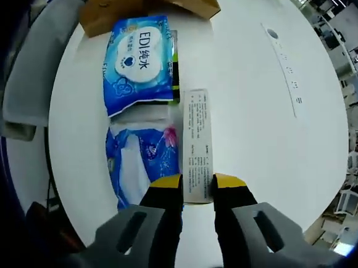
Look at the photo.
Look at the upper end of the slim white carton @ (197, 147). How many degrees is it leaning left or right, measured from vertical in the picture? 2° left
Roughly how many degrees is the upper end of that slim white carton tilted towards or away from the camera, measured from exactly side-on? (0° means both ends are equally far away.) 11° away
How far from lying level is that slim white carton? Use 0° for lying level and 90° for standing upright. 12°
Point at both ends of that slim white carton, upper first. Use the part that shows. (195, 89) and (199, 203)
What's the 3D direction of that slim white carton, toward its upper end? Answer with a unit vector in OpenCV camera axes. [0.01, -0.97, 0.25]
